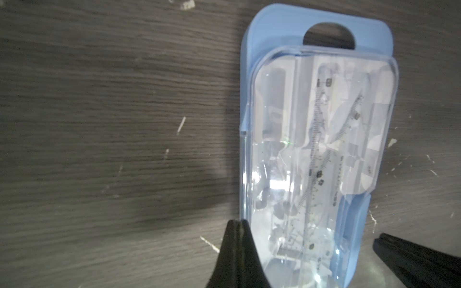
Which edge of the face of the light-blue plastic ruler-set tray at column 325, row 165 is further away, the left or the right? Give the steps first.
Normal (right, down, forward): x=0.25, y=0.26, z=-0.93
Result: the right edge
